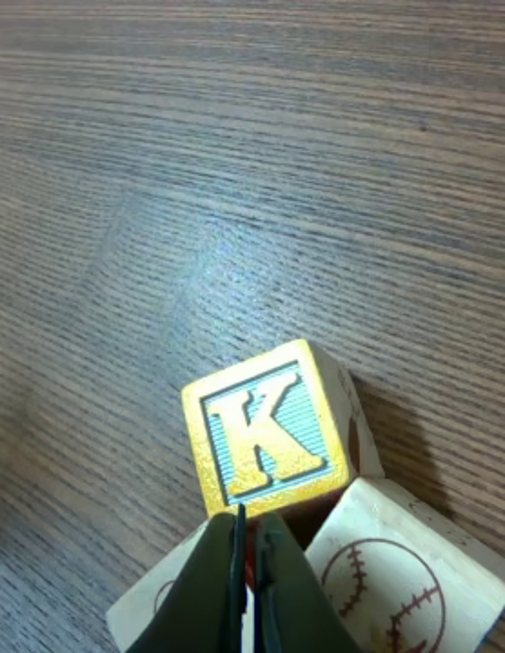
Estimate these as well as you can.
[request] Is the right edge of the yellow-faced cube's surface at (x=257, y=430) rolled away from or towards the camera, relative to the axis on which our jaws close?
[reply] Towards.
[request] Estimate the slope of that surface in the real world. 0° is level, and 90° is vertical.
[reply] 1 degree.
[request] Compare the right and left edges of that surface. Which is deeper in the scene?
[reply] Left.
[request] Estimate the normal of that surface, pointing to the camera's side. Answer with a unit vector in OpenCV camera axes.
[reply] x=-0.40, y=-0.27, z=-0.88
